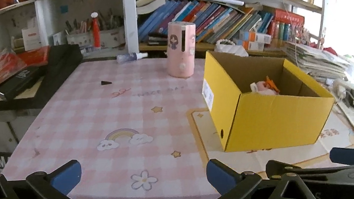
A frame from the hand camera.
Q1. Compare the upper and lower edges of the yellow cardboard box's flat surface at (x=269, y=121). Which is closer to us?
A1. the upper edge

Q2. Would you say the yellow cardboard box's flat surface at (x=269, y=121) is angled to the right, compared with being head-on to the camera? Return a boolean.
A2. true

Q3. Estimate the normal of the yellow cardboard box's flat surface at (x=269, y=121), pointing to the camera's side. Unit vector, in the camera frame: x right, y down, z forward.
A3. (0.07, 0.52, -0.85)

